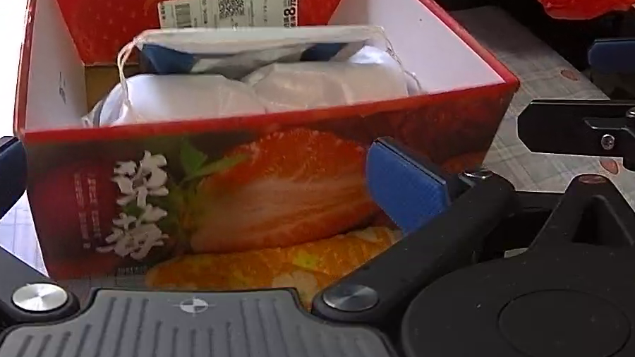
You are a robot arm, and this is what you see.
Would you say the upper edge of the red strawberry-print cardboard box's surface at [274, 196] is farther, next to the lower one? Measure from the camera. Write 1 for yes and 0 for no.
0
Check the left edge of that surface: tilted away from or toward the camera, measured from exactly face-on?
Toward.
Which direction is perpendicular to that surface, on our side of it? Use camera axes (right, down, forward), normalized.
(0.36, 0.72, -0.60)
